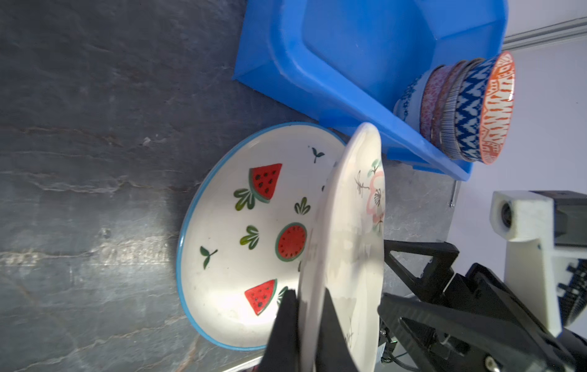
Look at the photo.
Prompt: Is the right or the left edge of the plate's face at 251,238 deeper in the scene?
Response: The right edge

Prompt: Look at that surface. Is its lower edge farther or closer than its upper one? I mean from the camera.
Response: Farther

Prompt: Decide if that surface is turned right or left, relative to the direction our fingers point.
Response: Right

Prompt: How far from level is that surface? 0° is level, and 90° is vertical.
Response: 2°

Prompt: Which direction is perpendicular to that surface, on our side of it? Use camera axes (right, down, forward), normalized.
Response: [0.61, 0.21, -0.76]

